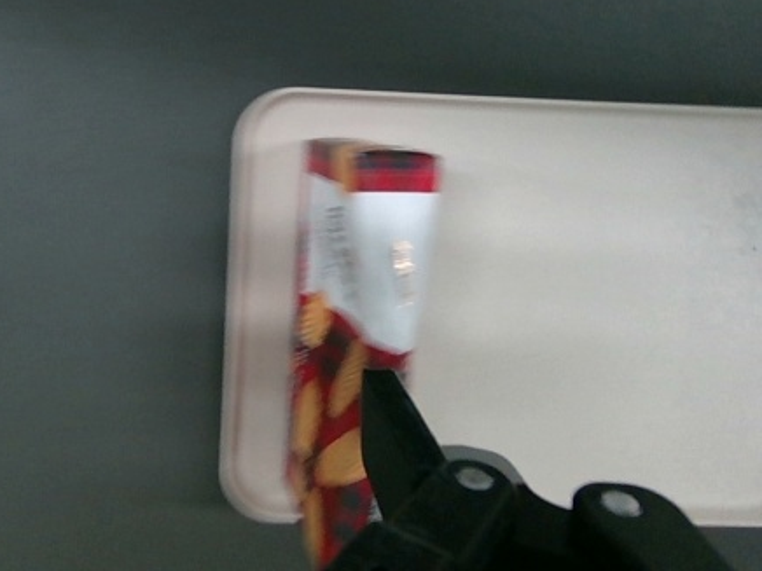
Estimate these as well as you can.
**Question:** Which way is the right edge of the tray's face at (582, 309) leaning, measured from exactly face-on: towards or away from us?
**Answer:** Away

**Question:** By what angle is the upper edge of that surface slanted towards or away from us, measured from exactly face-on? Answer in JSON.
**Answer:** {"direction": "towards", "degrees": 17}

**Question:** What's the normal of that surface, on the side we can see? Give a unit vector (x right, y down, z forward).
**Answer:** x=0.29, y=0.23, z=-0.93

